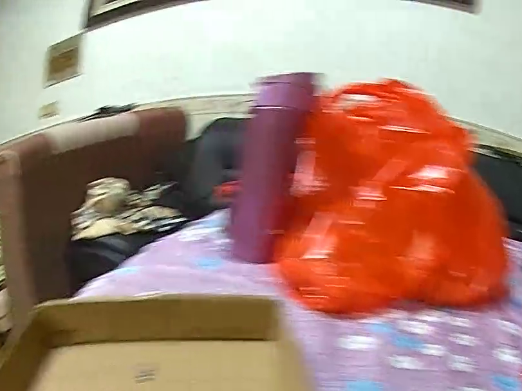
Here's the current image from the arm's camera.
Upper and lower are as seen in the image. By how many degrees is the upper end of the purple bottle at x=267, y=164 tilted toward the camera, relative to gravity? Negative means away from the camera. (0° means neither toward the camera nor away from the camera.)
-8
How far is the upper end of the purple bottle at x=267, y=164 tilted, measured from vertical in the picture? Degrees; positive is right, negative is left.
15
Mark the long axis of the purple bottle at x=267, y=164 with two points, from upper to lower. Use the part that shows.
x=297, y=70 and x=244, y=262
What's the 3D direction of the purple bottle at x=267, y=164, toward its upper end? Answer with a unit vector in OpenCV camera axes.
(0.20, -0.98, -0.10)
